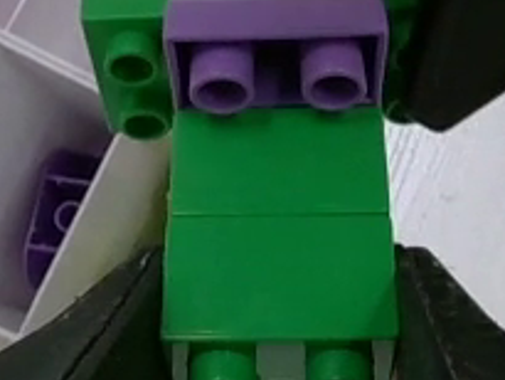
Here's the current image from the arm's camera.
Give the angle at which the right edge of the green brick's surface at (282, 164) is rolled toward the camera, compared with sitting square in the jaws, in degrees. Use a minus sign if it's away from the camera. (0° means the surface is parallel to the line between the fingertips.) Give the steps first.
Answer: Normal (right, down, forward): (-0.05, -0.51, -0.86)
Line between the fingertips: (1.00, -0.01, -0.07)
Result: -1
